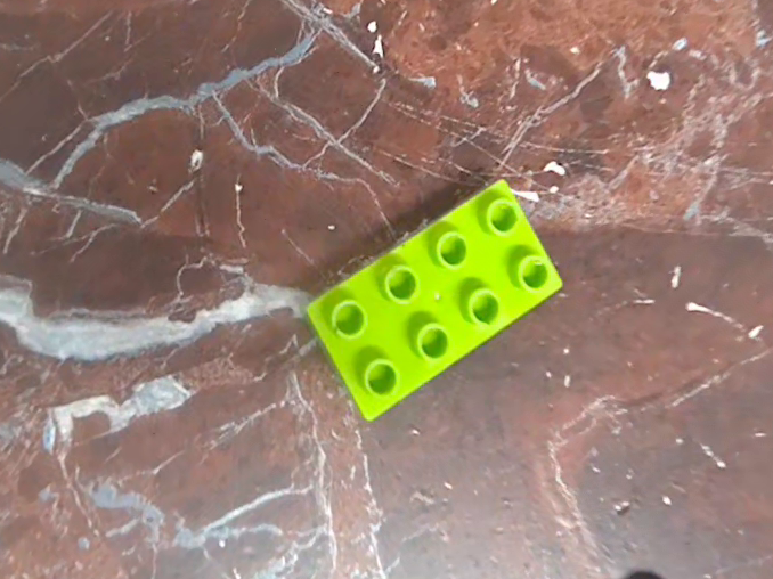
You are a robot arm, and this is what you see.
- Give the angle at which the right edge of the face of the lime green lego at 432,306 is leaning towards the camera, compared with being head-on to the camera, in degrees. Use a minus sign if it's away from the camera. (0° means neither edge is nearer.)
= -17
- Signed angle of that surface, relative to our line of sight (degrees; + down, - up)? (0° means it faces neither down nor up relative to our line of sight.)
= -1
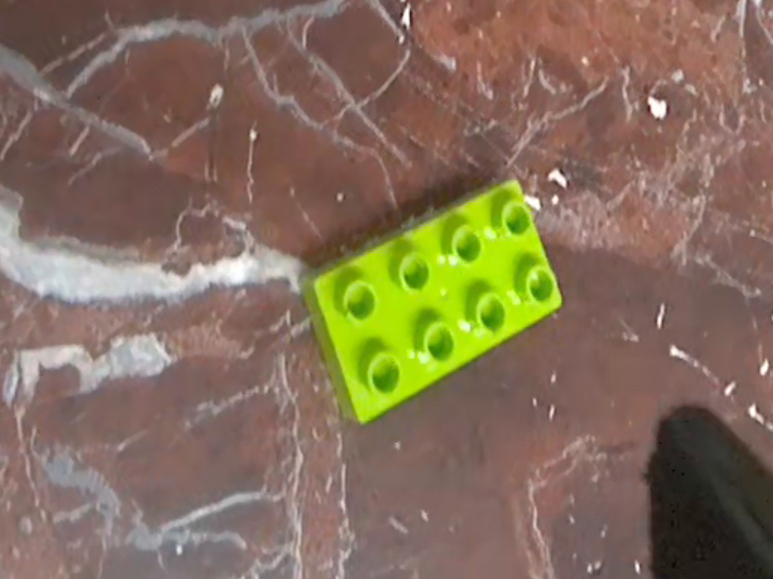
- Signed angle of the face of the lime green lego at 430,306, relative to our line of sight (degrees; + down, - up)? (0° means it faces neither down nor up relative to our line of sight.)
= 0
